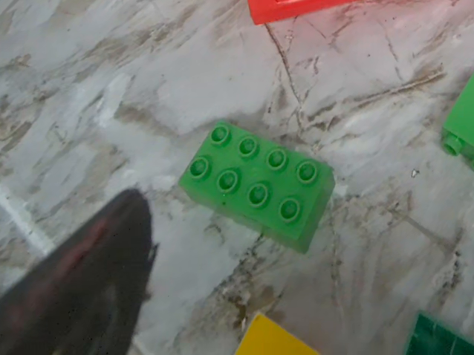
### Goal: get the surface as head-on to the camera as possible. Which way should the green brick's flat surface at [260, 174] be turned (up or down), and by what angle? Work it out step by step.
Normal (right, down, forward): [-0.30, -0.36, -0.88]
Result: turn it 22 degrees down

